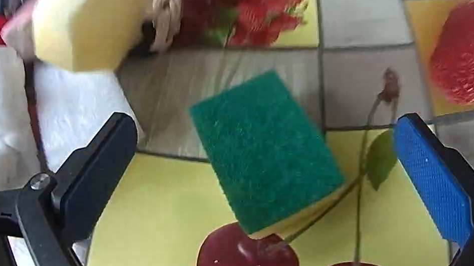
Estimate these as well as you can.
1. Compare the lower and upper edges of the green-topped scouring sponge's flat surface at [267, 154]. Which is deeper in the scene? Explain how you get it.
Normal (right, down, forward): x=-0.15, y=-0.41, z=-0.90
Result: The upper edge.
